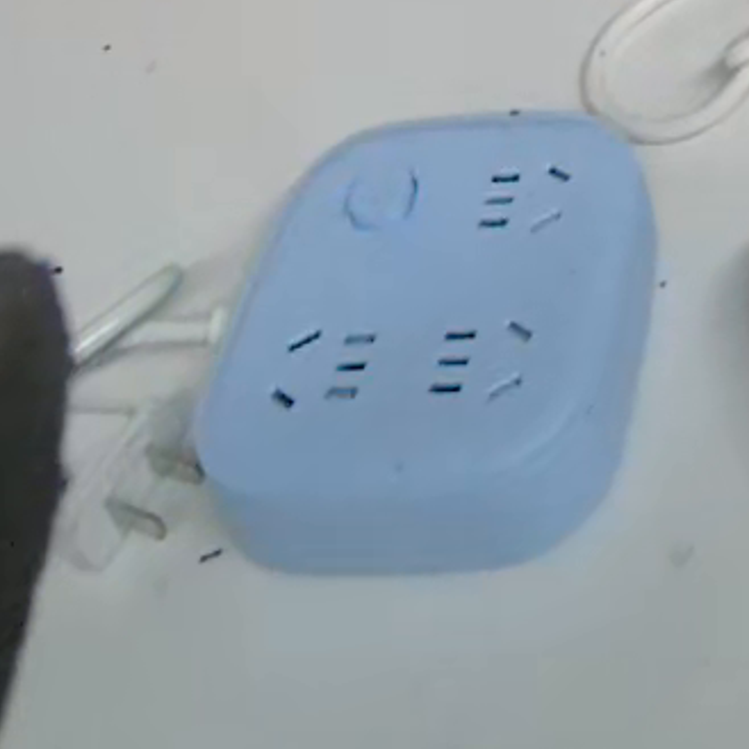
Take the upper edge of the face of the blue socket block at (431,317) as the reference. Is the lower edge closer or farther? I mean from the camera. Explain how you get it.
Normal (right, down, forward): x=-0.29, y=-0.60, z=-0.75
Result: Closer
